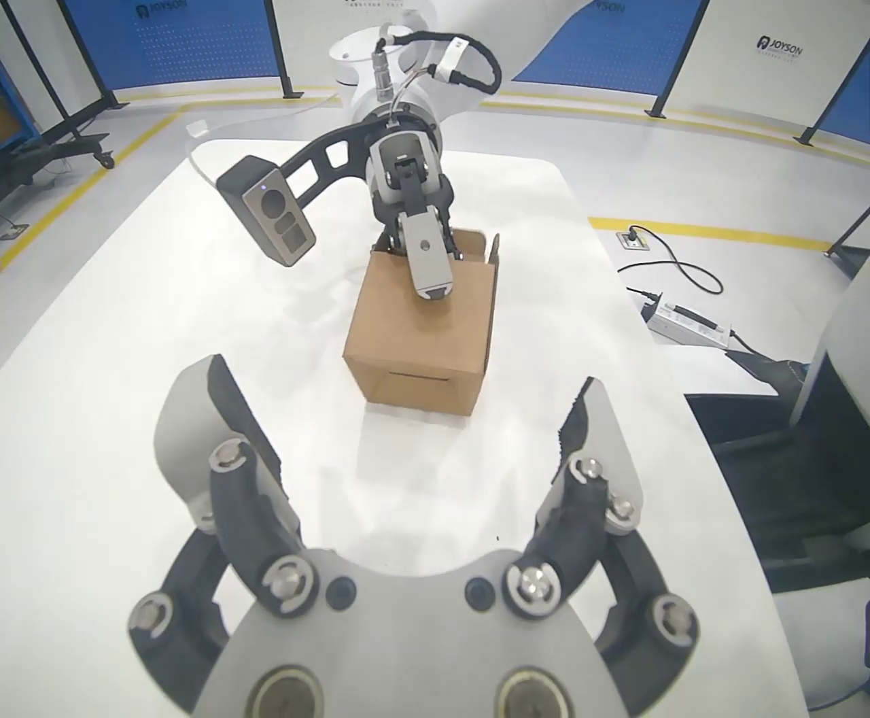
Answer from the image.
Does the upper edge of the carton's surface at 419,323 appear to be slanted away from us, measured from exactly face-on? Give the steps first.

Normal (right, down, forward): x=0.02, y=-0.42, z=-0.91
Result: Yes.

